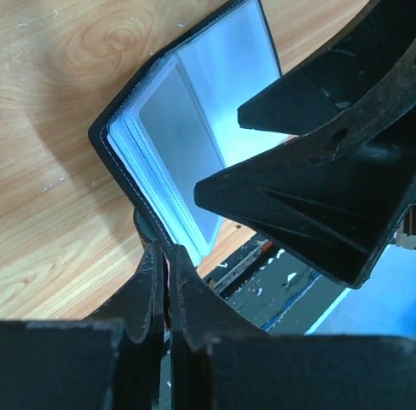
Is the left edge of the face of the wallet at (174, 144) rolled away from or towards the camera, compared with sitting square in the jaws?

Towards the camera

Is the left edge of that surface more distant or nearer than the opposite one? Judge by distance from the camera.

Nearer

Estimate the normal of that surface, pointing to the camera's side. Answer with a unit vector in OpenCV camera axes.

[0.86, -0.04, -0.51]

